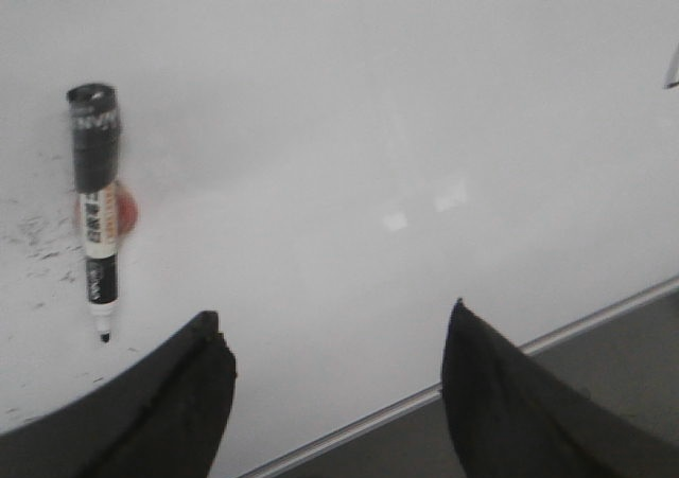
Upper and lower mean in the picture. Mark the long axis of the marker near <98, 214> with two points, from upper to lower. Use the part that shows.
<92, 83> and <104, 342>
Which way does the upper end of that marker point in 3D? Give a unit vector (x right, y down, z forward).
(0.18, -0.86, -0.49)
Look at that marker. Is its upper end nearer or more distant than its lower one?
Nearer.
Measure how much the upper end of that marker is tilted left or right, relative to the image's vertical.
Left by 3°.
